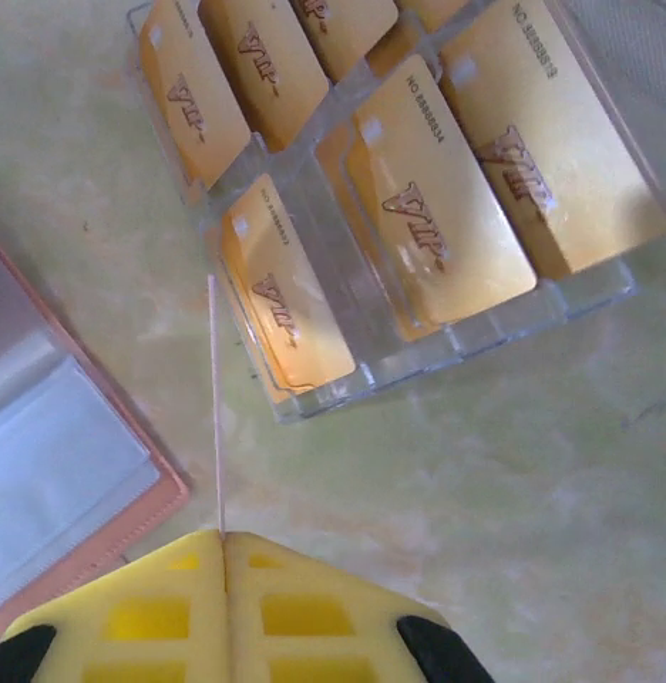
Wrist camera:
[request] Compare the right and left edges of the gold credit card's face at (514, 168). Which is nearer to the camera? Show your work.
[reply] Normal (right, down, forward): x=-0.56, y=0.18, z=-0.81
Result: Right
